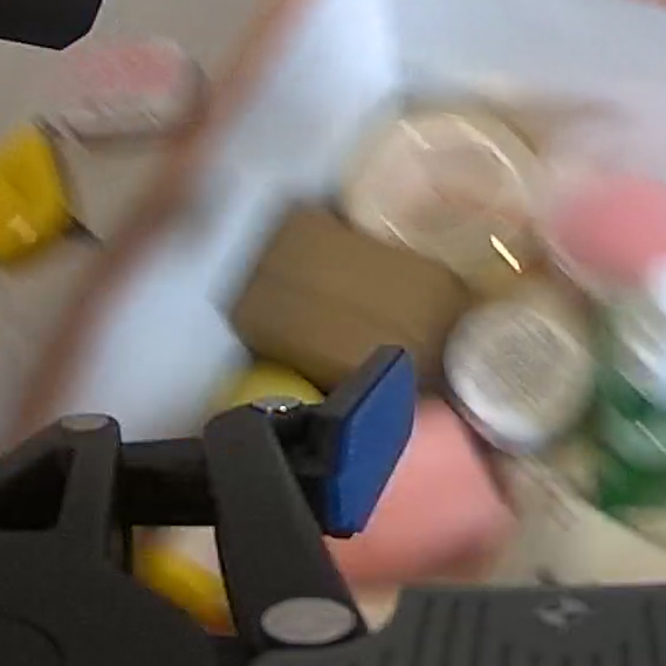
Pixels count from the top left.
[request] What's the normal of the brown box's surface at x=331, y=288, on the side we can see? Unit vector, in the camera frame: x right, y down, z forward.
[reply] (-0.17, -0.39, -0.90)
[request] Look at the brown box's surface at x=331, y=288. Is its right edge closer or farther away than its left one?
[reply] Closer
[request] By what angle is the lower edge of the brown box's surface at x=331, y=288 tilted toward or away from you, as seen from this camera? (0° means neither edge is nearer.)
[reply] Toward by 27 degrees
